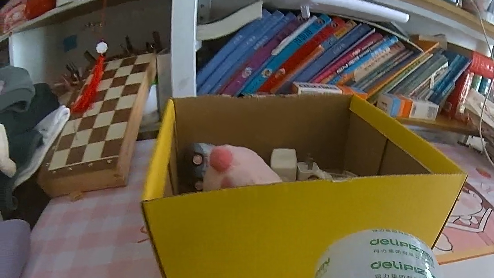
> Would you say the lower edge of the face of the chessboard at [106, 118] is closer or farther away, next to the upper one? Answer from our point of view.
closer
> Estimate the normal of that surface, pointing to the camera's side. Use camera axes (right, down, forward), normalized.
[0.03, -0.66, -0.75]
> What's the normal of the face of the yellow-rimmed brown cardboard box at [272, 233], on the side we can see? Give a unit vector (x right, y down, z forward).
[0.16, 0.40, -0.90]
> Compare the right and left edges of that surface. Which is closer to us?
the left edge
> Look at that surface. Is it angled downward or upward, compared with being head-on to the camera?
downward
